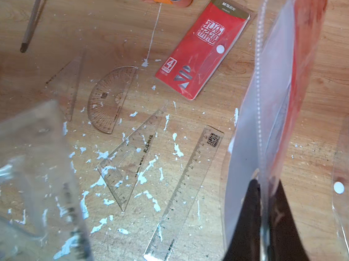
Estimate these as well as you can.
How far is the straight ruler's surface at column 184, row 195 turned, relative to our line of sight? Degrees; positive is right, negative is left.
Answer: -22
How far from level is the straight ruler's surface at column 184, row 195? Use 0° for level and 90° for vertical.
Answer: 0 degrees
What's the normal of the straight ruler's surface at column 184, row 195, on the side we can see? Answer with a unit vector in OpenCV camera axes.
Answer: x=-0.41, y=-0.12, z=-0.90
